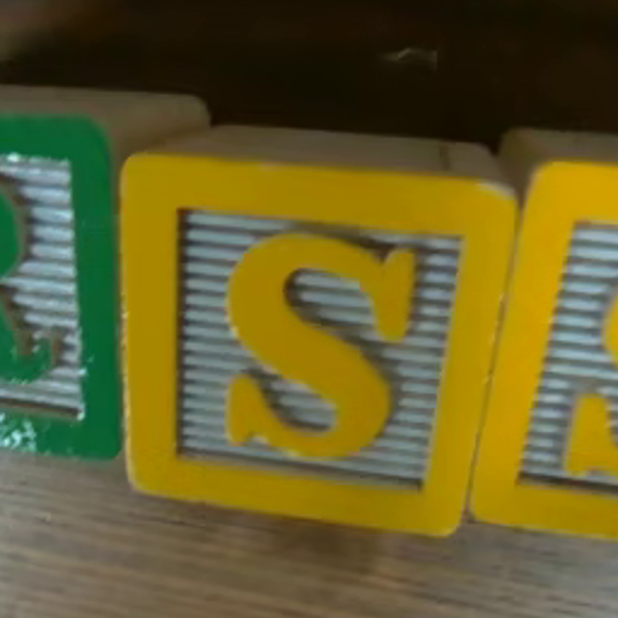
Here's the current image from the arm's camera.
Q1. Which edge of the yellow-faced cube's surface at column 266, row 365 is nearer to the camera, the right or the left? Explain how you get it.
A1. Normal (right, down, forward): (-0.13, 0.29, -0.95)
Result: Right.

